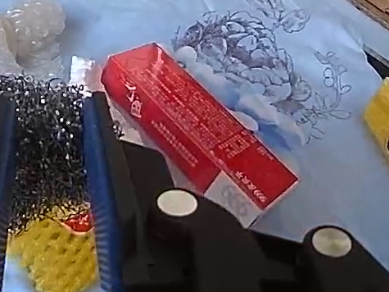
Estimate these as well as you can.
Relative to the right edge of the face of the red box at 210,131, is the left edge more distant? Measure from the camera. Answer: Nope.
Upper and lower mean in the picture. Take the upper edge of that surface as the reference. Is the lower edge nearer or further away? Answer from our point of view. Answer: Nearer.
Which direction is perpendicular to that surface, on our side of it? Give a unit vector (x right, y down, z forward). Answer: [0.36, -0.63, -0.69]
